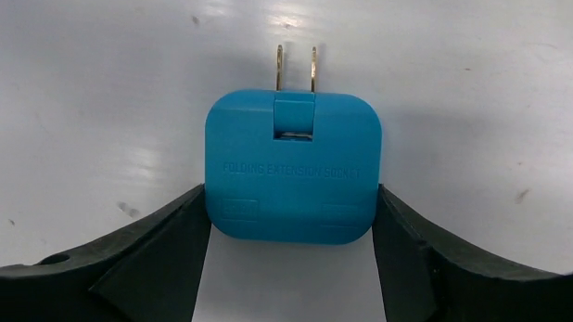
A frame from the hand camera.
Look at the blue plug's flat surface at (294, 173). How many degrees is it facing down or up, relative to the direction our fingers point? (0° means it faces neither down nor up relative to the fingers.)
Up by 44 deg.
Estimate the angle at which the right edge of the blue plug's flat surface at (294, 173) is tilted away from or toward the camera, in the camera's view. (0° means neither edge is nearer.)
Toward by 3 deg.
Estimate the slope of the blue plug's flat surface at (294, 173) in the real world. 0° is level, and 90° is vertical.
3 deg.
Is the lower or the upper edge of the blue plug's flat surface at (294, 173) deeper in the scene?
Lower.
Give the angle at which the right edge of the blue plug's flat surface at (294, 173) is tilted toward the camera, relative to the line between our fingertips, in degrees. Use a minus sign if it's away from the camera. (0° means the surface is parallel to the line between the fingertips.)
0
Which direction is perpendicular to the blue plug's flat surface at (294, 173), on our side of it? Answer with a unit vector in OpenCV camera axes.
x=-0.07, y=0.14, z=-0.99
